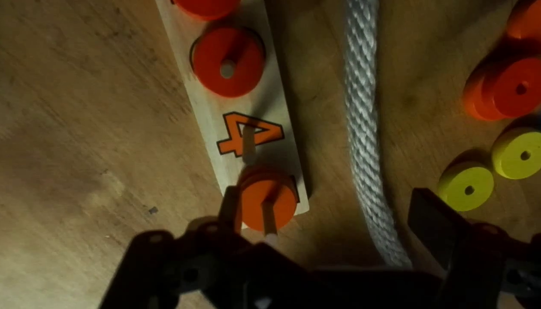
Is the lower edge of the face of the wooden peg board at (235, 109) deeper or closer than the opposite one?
Deeper
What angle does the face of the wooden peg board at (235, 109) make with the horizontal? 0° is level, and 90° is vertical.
0°
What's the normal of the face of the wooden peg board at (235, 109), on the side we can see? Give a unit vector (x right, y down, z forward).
x=0.11, y=0.37, z=-0.92
